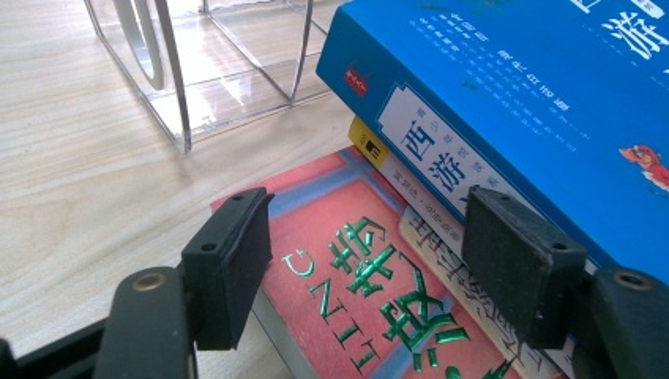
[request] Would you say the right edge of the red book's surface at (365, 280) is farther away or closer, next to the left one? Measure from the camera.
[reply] Farther away
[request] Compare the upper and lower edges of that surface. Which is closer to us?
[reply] The lower edge
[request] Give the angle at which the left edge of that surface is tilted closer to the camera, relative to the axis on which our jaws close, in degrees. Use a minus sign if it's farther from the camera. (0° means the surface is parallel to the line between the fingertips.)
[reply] 17
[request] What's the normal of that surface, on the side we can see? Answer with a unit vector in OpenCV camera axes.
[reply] [0.29, -0.56, -0.78]
